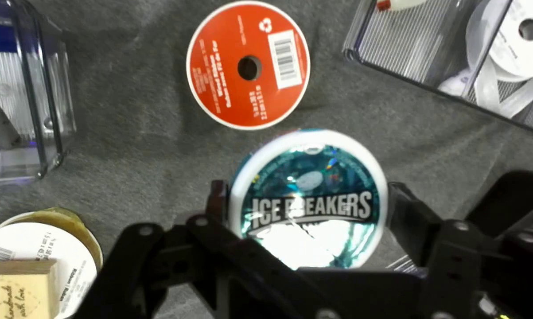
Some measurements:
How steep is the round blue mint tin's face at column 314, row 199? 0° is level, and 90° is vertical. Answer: 6°
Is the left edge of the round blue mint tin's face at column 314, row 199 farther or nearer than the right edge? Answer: nearer
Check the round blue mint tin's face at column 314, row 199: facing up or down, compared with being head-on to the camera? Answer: down
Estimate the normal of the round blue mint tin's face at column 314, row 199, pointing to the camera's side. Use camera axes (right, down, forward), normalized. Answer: x=0.16, y=0.13, z=-0.98
